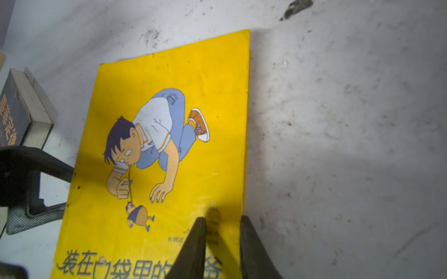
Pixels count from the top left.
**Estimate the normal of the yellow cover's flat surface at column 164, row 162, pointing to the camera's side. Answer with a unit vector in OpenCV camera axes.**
[-0.30, -0.15, -0.94]

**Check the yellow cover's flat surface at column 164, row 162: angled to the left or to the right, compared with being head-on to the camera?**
Left.

